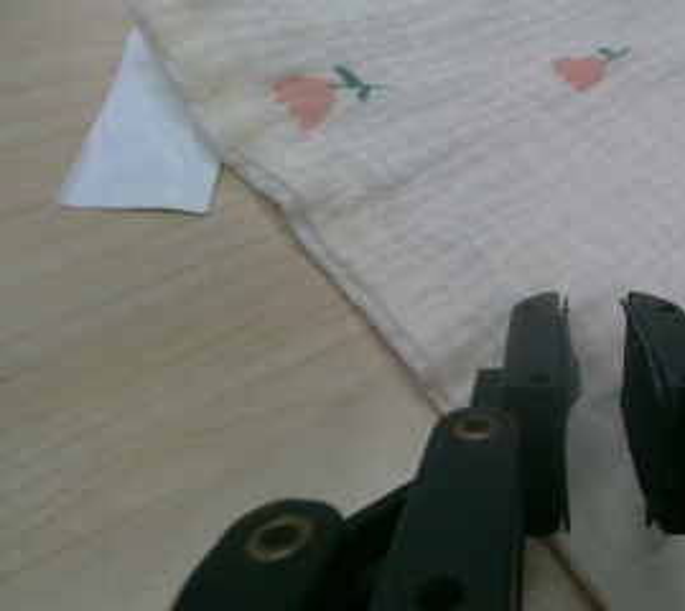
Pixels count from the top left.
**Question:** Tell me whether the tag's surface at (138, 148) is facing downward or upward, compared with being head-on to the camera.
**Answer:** up

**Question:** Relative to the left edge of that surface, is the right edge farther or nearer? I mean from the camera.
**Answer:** nearer

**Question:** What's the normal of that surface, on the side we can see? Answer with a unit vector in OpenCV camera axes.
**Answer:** x=-0.13, y=-0.52, z=-0.85

